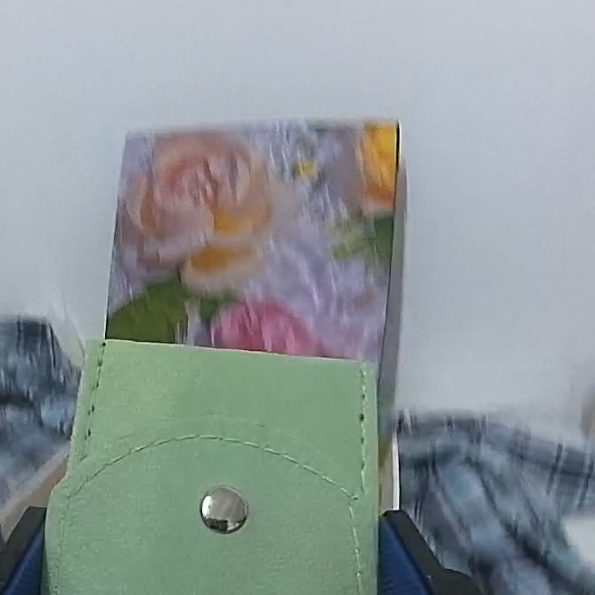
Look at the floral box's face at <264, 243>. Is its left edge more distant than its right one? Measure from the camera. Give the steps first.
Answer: Normal (right, down, forward): [-0.28, -0.06, -0.96]
Result: yes
